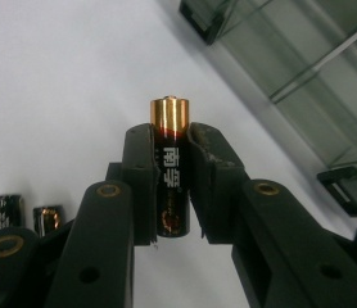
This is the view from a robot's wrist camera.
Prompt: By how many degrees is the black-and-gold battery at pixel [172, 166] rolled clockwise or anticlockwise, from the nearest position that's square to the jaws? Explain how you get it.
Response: Ends: upper [170, 96]; lower [174, 236]
Axis, lower to upper (right, down, forward): [-0.02, -0.99, -0.10]
Fingers: [-0.10, -0.31, 0.95]
Result: Anticlockwise by 2 degrees.

